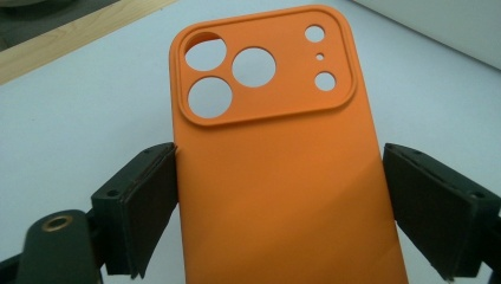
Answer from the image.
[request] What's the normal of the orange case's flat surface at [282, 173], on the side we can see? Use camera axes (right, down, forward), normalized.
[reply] [-0.05, -0.10, -0.99]
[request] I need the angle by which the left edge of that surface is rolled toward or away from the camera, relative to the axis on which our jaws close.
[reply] away from the camera by 3°
